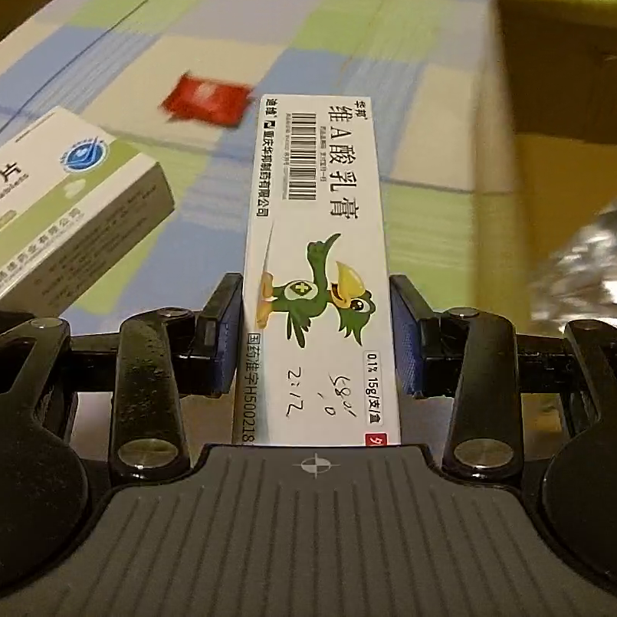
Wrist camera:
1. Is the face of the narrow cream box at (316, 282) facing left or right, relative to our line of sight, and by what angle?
right by 1 degree
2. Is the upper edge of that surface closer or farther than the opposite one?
farther
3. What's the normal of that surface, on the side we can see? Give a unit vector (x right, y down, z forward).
x=0.01, y=-0.48, z=-0.88
